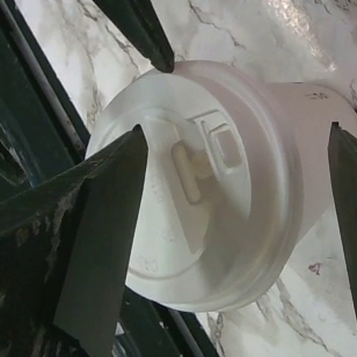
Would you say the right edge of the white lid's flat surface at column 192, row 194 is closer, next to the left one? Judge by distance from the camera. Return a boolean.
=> true
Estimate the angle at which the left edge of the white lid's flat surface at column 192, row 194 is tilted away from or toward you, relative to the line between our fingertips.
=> 31° away
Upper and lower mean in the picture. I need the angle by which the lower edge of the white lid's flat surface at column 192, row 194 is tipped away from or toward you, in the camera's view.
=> 9° away
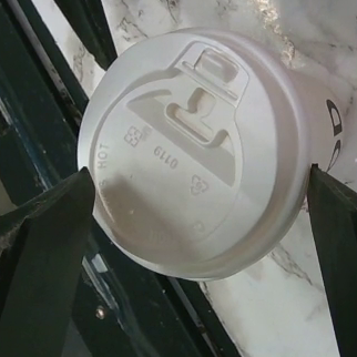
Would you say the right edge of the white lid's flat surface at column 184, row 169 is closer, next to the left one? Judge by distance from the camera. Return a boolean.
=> true
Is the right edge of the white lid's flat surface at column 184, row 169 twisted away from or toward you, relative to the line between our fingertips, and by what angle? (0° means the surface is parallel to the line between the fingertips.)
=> 22° toward
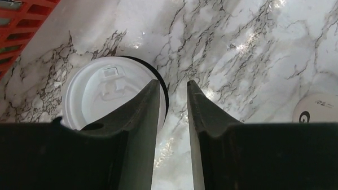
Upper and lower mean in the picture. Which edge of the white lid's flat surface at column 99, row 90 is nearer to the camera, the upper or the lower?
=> upper
